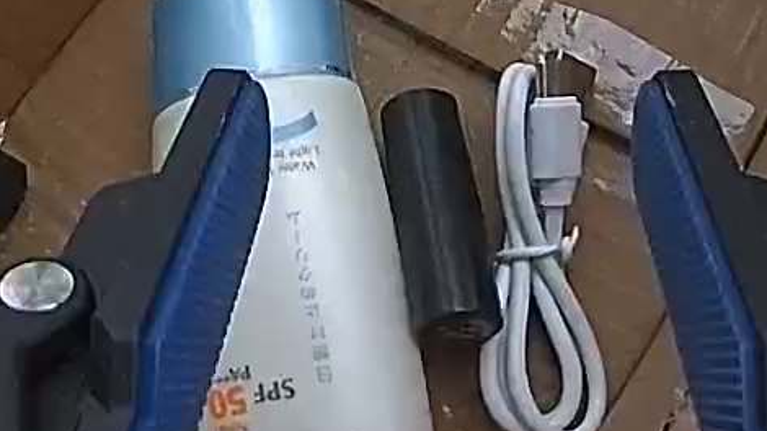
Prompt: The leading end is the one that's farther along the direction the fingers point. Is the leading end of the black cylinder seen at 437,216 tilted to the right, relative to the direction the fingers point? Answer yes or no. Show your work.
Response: Ends: upper 413,88; lower 462,343
Axis, lower to upper (right, down, forward): (-0.13, -0.87, 0.47)
Fingers: (0.05, -0.59, 0.80)
Result: no

